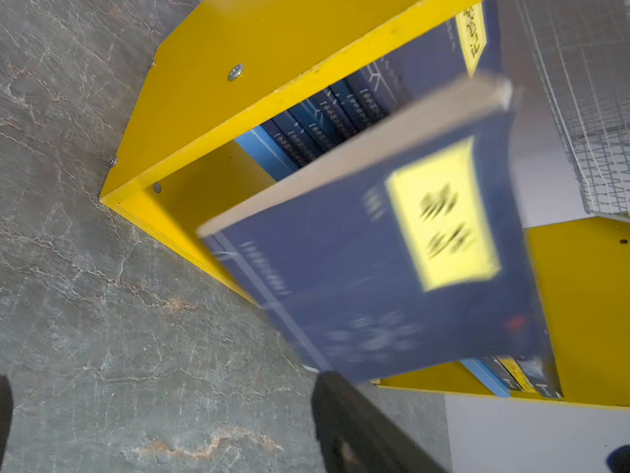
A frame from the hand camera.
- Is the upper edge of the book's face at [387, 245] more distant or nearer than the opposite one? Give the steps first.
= Normal (right, down, forward): x=0.11, y=0.71, z=-0.69
Result: Nearer
